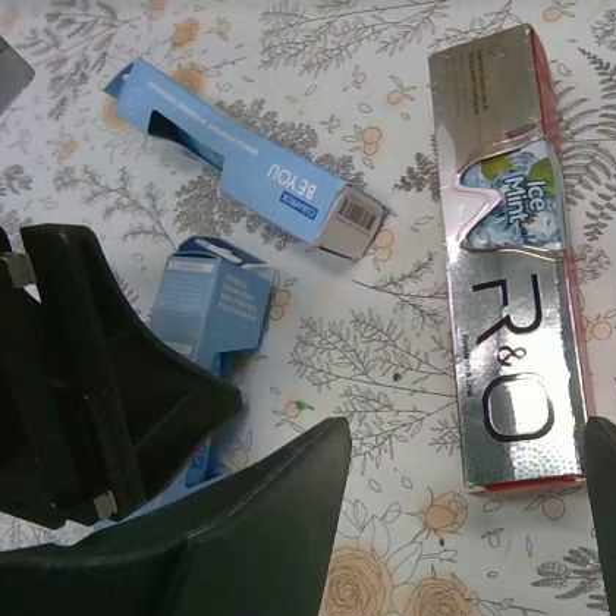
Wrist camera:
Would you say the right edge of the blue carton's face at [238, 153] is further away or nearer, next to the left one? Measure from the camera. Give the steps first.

Normal (right, down, forward): (-0.55, -0.22, -0.81)
Result: nearer

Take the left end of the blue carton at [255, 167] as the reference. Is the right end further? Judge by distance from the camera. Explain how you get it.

Ends: right [369, 245]; left [115, 72]
Axis, left to right (right, down, forward): (0.64, 0.51, -0.57)
Result: no

